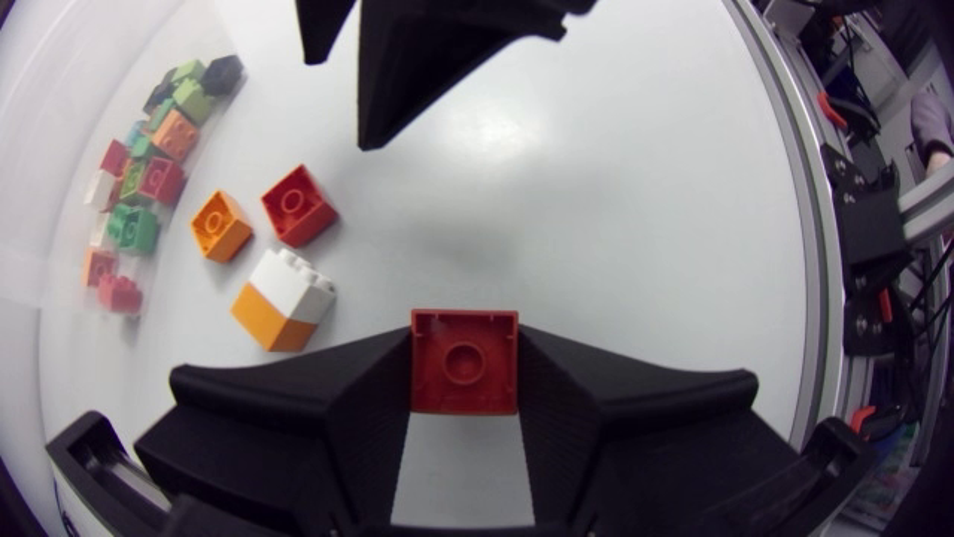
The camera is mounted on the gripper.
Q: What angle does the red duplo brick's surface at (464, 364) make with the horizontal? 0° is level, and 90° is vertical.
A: 4°
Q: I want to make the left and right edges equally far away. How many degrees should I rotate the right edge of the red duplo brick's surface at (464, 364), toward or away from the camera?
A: Turn it away from the camera by 5°
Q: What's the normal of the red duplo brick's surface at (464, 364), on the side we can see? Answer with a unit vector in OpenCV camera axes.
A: [-0.04, -0.17, -0.99]
